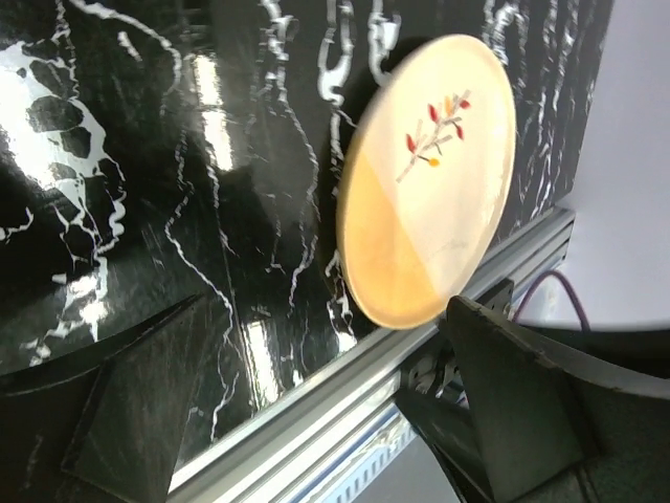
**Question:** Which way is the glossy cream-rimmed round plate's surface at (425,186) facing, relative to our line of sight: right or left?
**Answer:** right

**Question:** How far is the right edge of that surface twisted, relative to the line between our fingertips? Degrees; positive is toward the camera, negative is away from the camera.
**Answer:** -43

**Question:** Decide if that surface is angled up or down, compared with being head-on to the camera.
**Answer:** down

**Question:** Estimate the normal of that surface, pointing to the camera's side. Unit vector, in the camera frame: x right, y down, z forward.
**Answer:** (0.68, 0.30, -0.67)

